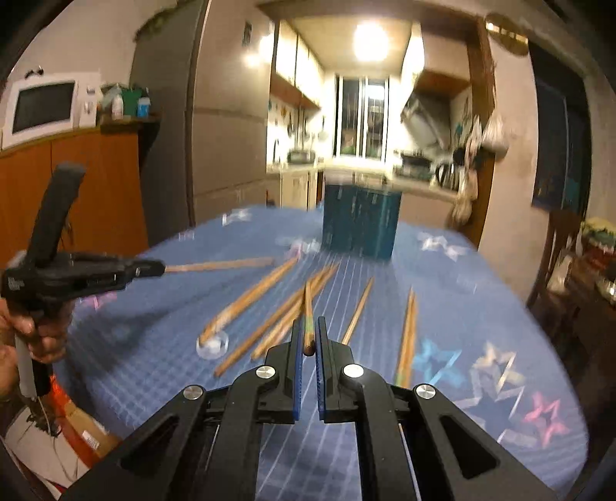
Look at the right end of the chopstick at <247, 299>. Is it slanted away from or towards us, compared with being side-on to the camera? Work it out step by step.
Ends: right <298, 257>; left <196, 341>
Axis, left to right (right, down, forward): [0.39, -0.33, 0.86]
Result: Away.
